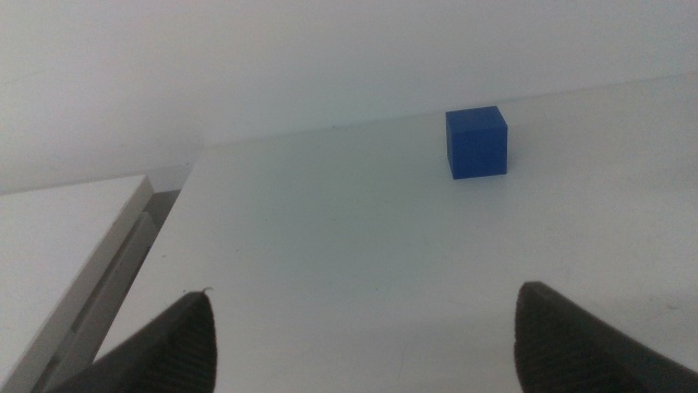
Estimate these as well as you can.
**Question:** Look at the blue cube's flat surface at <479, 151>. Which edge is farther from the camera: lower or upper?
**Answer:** The lower edge.

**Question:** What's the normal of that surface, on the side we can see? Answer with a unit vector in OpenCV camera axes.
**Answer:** [-0.06, 0.65, -0.76]

